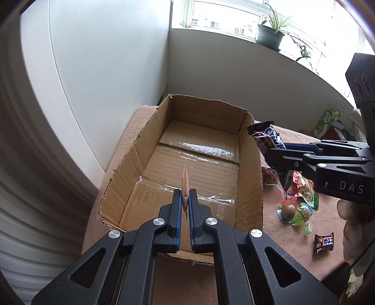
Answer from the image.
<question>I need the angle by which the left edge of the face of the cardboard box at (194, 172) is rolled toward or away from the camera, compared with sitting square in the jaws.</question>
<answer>toward the camera by 4°</answer>
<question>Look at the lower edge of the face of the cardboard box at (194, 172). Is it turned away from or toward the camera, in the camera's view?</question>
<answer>toward the camera</answer>
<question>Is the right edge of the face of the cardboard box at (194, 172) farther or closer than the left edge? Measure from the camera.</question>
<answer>farther</answer>
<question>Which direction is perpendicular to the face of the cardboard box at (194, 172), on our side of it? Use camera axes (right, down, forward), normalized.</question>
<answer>x=0.10, y=-0.64, z=-0.76</answer>
